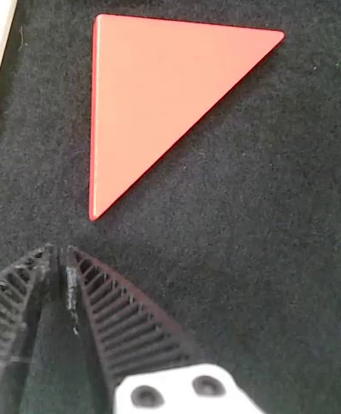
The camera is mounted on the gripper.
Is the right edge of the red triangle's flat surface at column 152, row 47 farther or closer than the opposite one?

Farther.

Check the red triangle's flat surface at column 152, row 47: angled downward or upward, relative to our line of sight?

Upward.

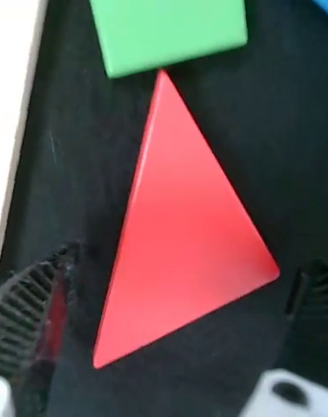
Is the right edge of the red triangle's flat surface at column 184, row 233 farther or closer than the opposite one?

Farther.

